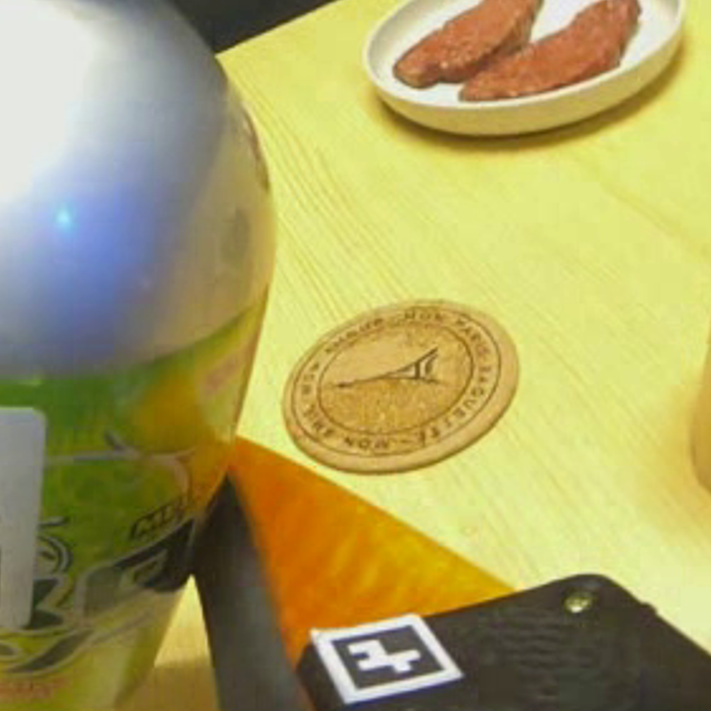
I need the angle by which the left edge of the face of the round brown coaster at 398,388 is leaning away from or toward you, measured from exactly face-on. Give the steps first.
Normal (right, down, forward): x=-0.25, y=-0.63, z=-0.74
Result: away from me by 15 degrees
